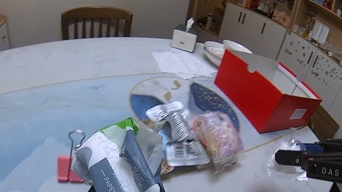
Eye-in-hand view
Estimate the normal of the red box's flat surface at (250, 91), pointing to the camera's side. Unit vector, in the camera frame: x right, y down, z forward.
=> x=-0.89, y=0.04, z=-0.46
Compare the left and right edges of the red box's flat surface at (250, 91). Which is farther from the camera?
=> Left.
